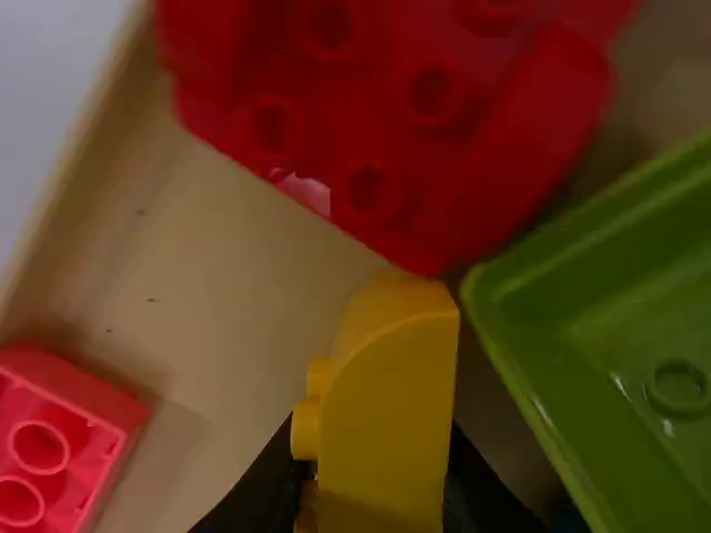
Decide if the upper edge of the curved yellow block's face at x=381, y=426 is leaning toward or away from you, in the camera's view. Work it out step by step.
Normal (right, down, forward): [-0.03, 0.19, -0.98]
Result: Toward.

